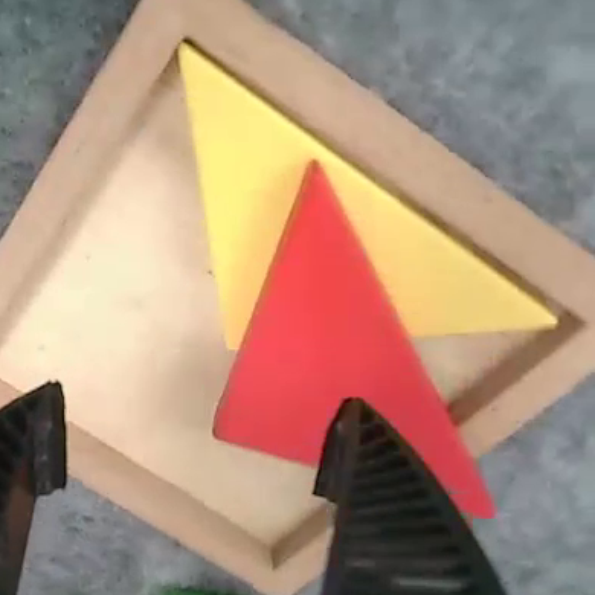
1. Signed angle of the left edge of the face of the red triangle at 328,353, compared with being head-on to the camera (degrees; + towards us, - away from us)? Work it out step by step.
Normal (right, down, forward): (0.01, 0.45, -0.89)
Result: 3
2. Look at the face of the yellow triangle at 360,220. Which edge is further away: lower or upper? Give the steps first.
Normal (right, down, forward): (0.04, 0.46, -0.89)
Result: the lower edge
